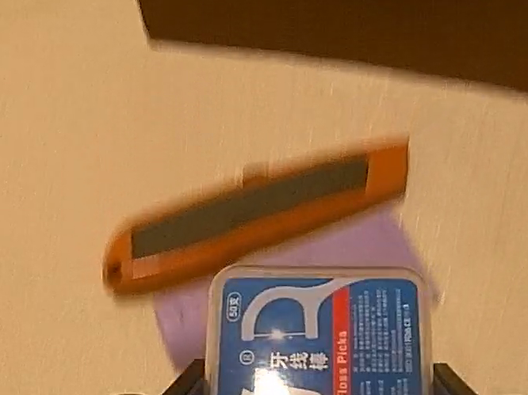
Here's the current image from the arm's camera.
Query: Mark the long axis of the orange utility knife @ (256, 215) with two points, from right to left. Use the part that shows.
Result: (413, 158) and (100, 274)
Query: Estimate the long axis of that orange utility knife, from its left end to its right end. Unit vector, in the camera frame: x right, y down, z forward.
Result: (0.92, -0.33, 0.19)
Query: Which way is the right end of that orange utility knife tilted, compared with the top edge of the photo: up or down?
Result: Up
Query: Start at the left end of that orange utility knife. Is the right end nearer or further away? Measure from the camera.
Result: Further away
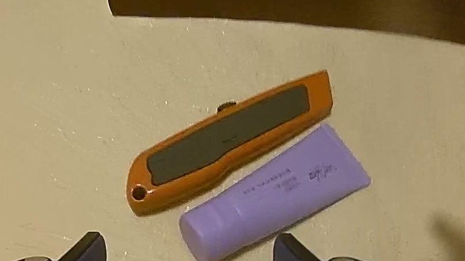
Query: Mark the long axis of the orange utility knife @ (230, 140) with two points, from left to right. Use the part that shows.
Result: (126, 198) and (332, 82)
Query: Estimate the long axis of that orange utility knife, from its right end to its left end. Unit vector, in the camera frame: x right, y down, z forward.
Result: (-0.81, 0.45, -0.38)
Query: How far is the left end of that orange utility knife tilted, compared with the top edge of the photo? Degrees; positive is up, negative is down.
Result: -29
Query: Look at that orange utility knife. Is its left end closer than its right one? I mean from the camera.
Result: Yes
